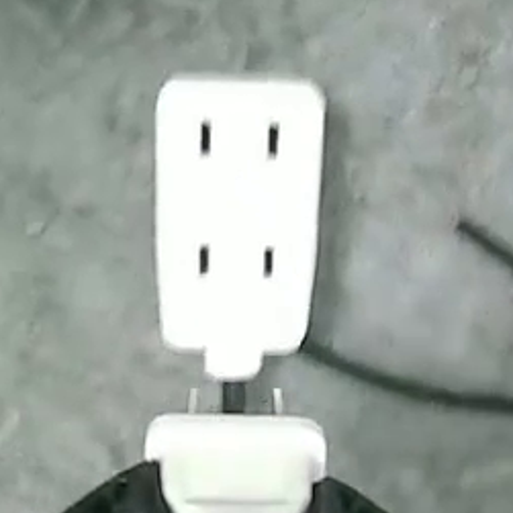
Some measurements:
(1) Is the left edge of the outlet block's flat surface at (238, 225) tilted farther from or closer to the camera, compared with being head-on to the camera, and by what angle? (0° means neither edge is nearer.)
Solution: 0 degrees
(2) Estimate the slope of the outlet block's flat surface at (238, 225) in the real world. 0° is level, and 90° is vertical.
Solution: 4 degrees
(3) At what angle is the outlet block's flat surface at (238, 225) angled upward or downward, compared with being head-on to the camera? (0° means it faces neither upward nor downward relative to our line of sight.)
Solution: 15 degrees down
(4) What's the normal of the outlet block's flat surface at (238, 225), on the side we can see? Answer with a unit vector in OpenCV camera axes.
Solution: [0.02, 0.29, -0.96]
